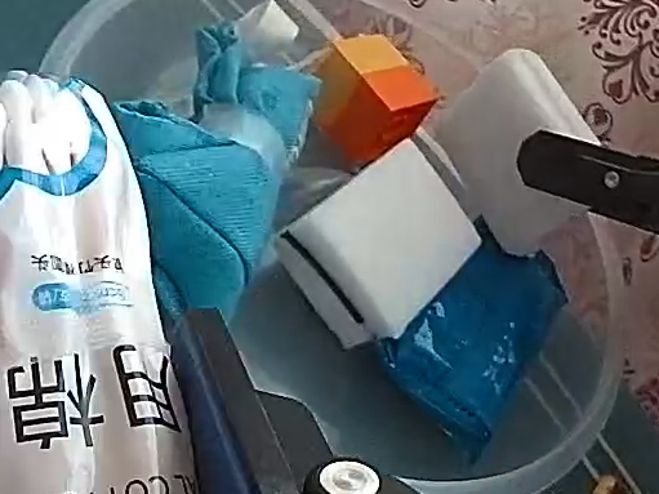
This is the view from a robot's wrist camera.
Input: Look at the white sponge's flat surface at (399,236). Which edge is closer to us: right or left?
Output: The left edge
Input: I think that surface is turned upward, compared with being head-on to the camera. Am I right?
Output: Yes
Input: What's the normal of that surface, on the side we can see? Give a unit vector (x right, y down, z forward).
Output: x=0.50, y=-0.21, z=-0.84
